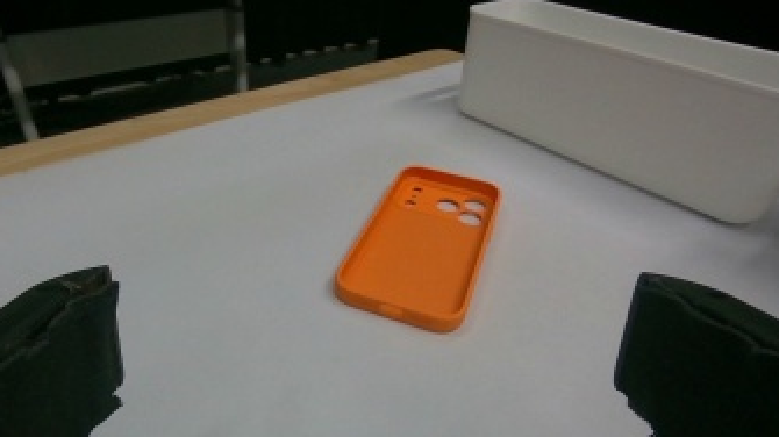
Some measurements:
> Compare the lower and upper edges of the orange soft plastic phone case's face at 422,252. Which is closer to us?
Lower
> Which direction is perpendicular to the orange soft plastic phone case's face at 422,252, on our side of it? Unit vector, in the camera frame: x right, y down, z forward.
[0.12, -0.82, -0.56]
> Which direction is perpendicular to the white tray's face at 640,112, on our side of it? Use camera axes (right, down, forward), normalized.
[-0.69, 0.36, -0.62]
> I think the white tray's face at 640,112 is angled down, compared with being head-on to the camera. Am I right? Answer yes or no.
Yes
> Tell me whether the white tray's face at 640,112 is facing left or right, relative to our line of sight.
Left
